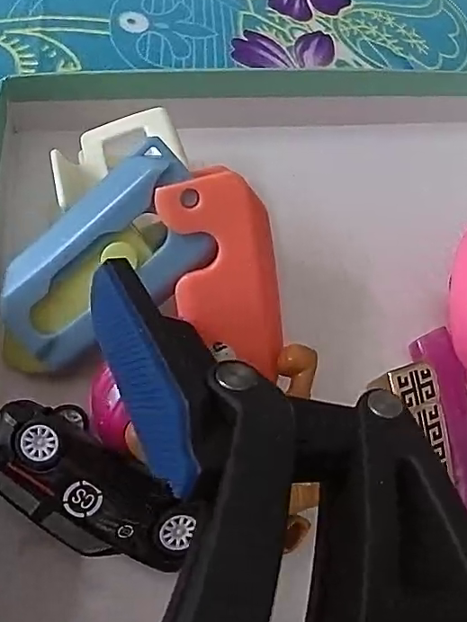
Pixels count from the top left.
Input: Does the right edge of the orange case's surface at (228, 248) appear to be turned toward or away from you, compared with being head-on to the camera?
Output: Away from me
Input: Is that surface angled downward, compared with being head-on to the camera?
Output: Yes
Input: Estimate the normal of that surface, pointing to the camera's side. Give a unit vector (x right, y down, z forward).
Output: [0.19, 0.31, -0.93]
